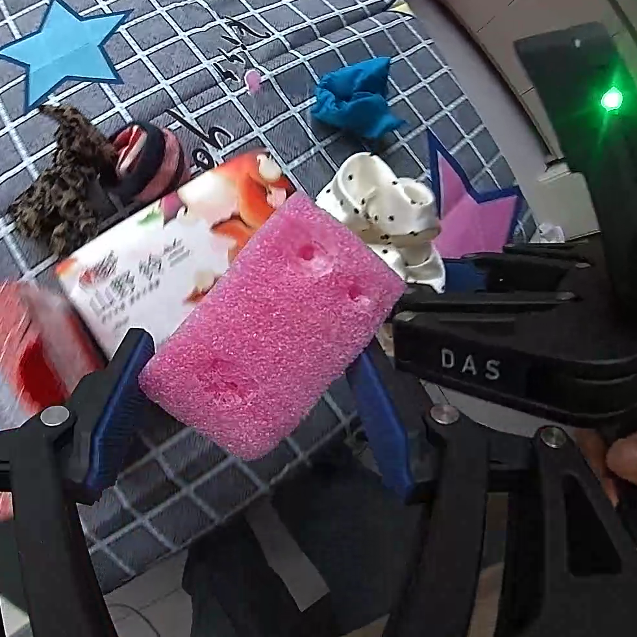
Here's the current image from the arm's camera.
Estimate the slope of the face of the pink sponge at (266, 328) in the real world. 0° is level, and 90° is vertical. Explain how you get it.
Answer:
Normal (right, down, forward): x=0.22, y=0.14, z=-0.97
Up: x=0.41, y=0.00, z=-0.91
Result: 14 degrees
